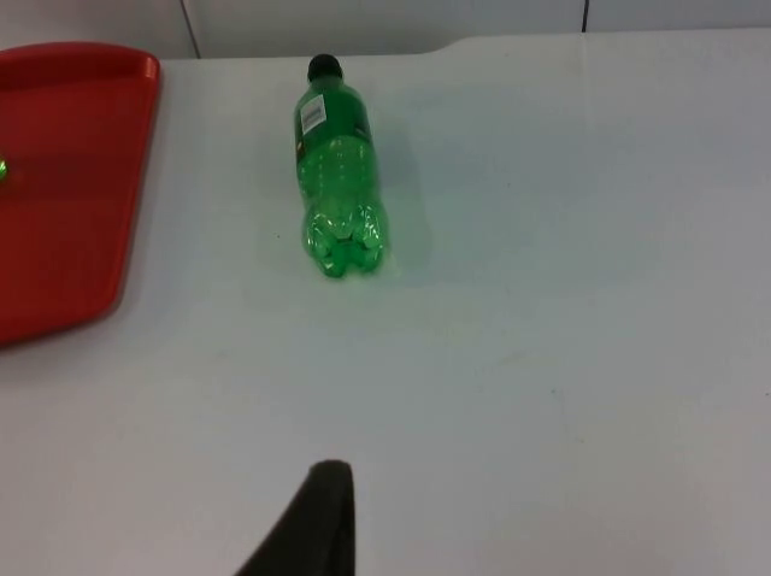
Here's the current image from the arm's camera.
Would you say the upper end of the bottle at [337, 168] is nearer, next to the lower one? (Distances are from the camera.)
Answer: no
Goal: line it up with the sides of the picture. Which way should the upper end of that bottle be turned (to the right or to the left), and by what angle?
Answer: turn it 6° right
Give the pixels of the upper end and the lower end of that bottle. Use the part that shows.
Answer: [324, 54] and [348, 275]
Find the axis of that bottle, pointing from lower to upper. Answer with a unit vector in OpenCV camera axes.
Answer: [-0.11, -0.81, 0.58]
